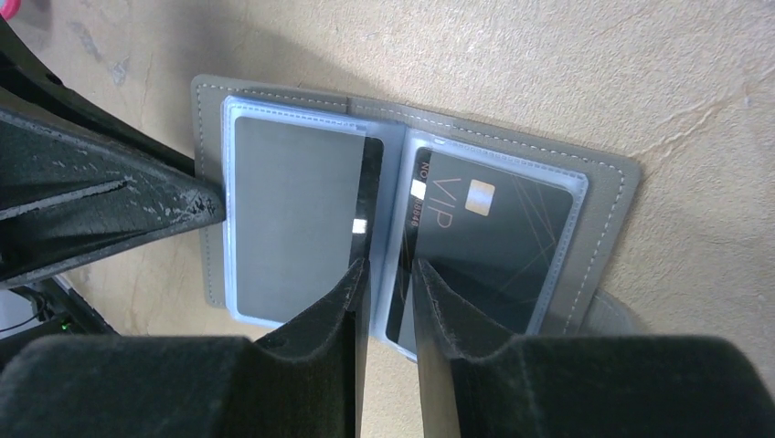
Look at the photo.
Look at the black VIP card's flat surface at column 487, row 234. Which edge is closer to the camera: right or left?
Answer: the right edge
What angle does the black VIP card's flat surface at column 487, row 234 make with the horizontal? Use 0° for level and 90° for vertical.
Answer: 6°
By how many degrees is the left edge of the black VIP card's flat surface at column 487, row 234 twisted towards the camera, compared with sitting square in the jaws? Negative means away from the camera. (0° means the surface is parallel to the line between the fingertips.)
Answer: -28
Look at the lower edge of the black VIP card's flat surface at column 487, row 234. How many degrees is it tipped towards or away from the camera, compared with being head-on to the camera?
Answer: 15° away from the camera
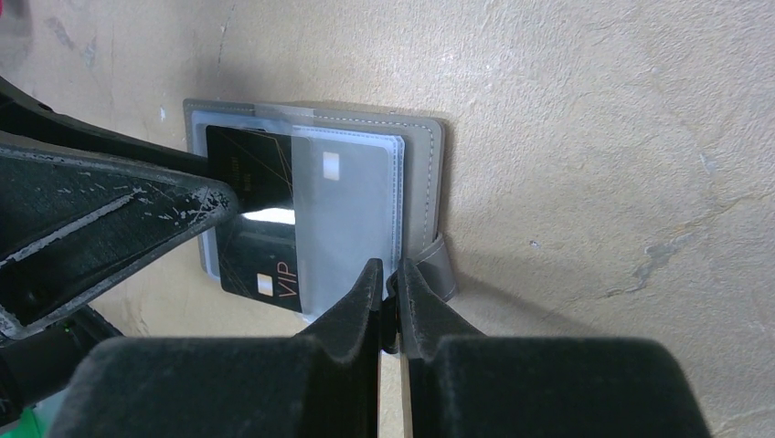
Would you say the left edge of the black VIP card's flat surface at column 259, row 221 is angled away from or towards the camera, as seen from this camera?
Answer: away from the camera
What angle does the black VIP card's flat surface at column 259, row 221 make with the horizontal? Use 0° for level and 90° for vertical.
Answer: 12°
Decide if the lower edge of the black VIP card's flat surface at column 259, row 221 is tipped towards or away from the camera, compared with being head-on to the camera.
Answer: away from the camera
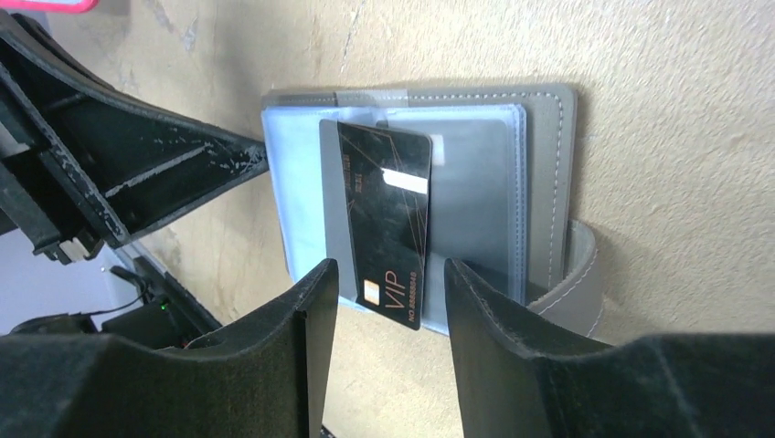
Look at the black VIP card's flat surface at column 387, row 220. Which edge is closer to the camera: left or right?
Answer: the right edge
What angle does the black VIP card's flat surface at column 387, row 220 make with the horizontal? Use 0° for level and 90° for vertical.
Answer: 4°
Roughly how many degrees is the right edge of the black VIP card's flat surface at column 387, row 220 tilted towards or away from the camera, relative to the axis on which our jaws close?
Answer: 36° towards the camera
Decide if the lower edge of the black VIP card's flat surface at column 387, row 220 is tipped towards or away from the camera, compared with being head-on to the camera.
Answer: away from the camera
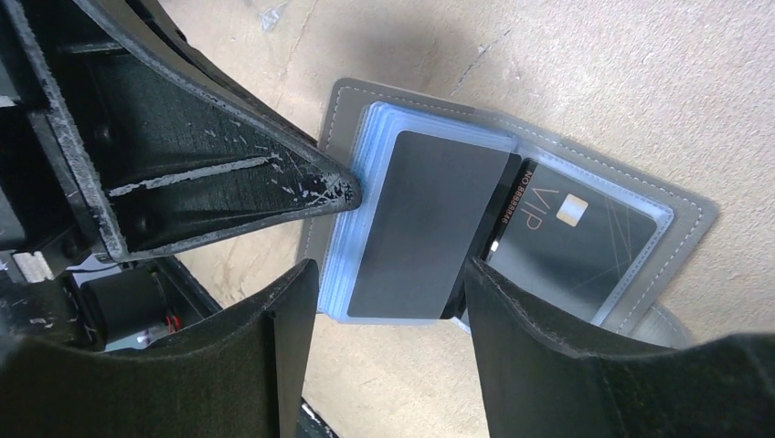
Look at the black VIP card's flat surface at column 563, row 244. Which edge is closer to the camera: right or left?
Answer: the right edge
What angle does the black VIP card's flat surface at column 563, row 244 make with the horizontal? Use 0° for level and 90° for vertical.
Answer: 4°
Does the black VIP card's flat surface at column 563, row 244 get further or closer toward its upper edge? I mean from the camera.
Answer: closer
